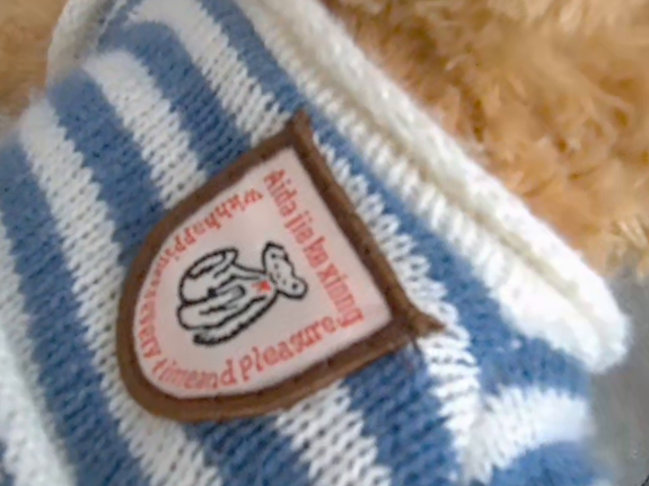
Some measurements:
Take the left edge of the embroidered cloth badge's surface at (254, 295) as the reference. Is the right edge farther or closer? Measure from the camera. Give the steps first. Normal (right, down, forward): [-0.13, -0.49, -0.86]
Result: closer
